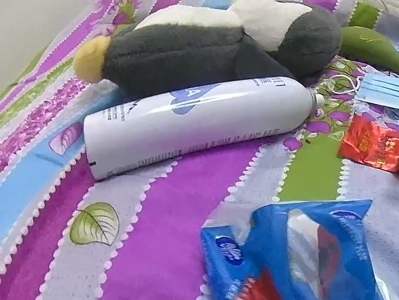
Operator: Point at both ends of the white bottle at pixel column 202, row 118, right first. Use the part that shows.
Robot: column 323, row 99 and column 86, row 154
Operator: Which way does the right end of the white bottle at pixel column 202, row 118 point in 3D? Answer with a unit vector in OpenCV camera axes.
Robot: x=0.95, y=-0.22, z=0.20
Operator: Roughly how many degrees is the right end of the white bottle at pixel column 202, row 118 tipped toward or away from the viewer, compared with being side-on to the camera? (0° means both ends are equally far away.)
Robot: away from the viewer by 15°
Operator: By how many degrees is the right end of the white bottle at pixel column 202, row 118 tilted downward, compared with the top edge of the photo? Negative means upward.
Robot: -13
